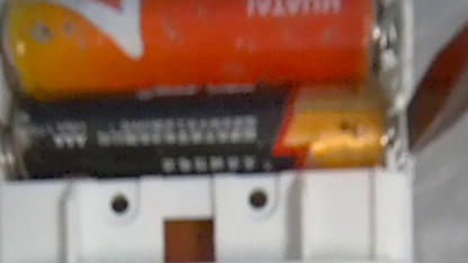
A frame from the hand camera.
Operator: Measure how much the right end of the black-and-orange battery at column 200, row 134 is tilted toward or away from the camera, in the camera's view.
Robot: Toward the camera by 5 deg.
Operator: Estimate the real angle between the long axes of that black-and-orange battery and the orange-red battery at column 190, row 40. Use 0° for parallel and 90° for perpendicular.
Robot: 1 deg.
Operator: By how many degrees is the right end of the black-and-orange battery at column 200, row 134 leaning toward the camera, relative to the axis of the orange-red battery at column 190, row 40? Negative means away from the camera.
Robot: 1
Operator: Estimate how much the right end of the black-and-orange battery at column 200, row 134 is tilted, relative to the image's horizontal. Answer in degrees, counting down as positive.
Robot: -3
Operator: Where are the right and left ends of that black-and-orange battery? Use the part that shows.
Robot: column 388, row 124 and column 13, row 144
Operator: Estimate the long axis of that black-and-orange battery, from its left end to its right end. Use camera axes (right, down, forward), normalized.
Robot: [1.00, -0.04, -0.04]
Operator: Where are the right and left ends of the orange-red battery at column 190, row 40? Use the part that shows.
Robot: column 374, row 33 and column 5, row 47
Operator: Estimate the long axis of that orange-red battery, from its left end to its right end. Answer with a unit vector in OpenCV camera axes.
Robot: [1.00, -0.02, -0.02]
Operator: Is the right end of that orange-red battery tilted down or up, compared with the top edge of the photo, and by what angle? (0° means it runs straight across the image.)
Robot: Up by 2 deg.
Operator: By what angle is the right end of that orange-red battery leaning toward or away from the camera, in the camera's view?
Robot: Toward the camera by 4 deg.
